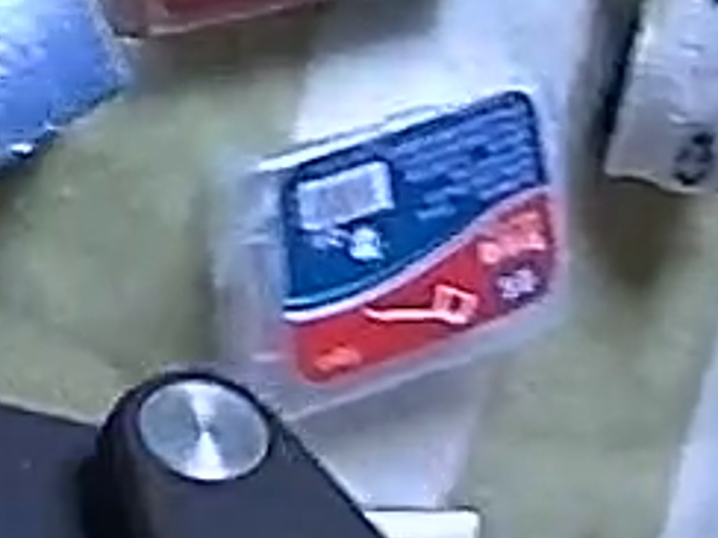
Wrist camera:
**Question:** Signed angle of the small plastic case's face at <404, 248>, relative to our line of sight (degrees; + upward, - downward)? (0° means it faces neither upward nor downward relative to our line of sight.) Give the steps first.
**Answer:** Normal (right, down, forward): x=0.49, y=0.05, z=-0.87
Result: -2

